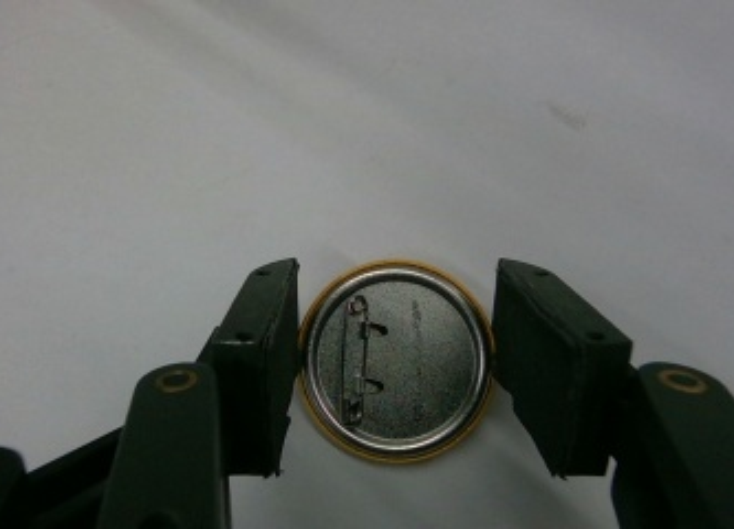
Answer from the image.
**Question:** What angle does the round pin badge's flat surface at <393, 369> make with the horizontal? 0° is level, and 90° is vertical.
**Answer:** 8°

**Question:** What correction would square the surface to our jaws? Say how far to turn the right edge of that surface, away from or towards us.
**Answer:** turn it away from us by 2°

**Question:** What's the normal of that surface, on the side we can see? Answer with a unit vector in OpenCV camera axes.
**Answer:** [-0.01, -0.24, -0.97]

